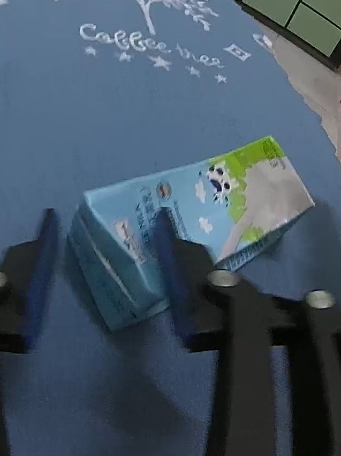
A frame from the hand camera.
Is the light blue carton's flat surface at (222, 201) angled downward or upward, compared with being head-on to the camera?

Up

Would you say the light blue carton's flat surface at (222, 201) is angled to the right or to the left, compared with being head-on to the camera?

Right

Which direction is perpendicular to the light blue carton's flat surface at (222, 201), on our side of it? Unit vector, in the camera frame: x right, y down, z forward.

(0.46, -0.32, -0.83)

